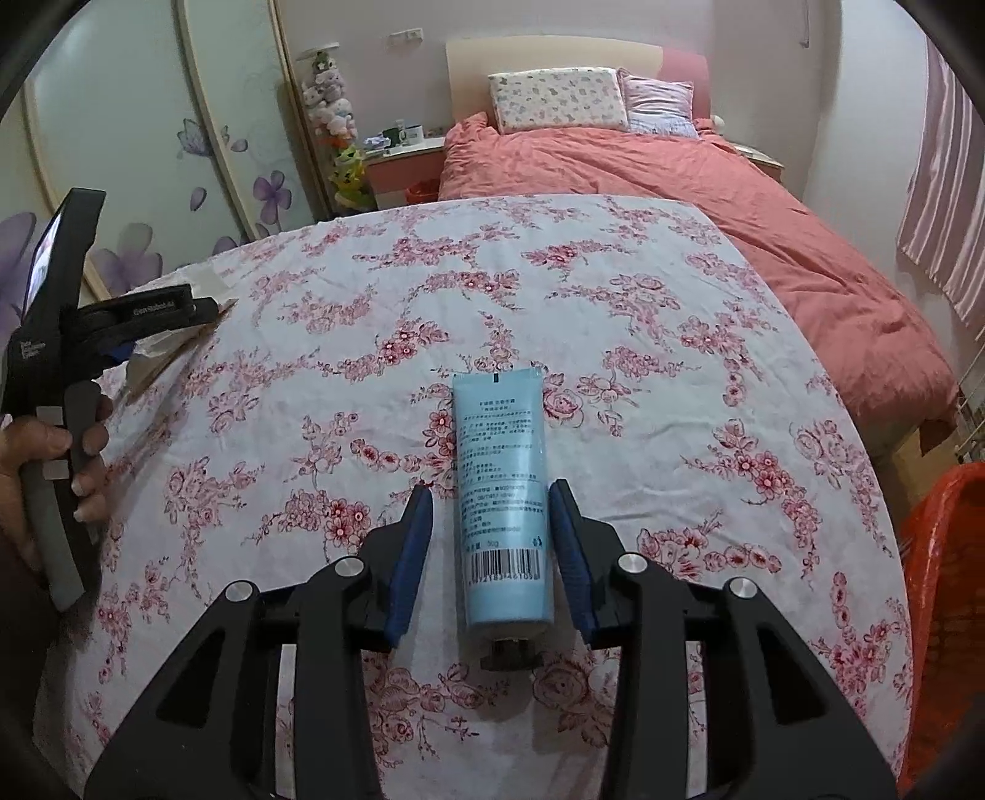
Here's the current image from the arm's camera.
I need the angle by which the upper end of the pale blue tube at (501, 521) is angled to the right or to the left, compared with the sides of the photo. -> 4° left
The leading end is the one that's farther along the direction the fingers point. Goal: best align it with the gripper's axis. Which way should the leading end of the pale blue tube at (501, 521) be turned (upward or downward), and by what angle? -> Turn it 35° down
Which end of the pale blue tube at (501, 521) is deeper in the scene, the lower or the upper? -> Upper
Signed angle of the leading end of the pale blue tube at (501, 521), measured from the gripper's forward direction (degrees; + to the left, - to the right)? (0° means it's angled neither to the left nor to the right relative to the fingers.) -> 4
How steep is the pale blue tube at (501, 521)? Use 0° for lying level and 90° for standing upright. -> 1°
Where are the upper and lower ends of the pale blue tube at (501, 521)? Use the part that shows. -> (491, 371) and (511, 669)
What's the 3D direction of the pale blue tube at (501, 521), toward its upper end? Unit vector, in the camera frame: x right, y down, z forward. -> [-0.05, -0.77, 0.64]
